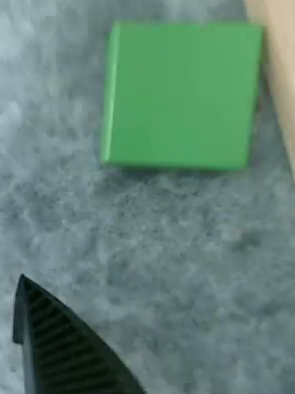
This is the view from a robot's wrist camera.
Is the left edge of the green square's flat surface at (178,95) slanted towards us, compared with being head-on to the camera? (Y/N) Y
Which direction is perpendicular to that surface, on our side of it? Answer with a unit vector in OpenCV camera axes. (0.17, 0.01, -0.99)
